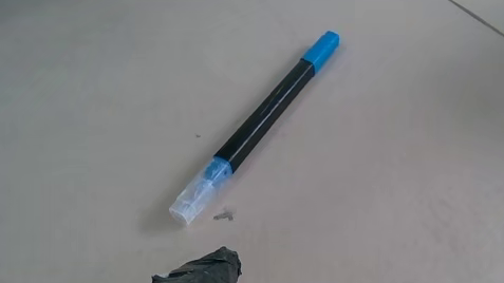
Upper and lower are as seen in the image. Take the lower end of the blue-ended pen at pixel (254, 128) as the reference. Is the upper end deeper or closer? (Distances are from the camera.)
deeper

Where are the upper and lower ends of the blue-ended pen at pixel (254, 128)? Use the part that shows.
(336, 34) and (176, 219)

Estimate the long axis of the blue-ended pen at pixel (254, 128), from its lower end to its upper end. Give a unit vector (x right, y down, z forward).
x=0.56, y=-0.65, z=0.51

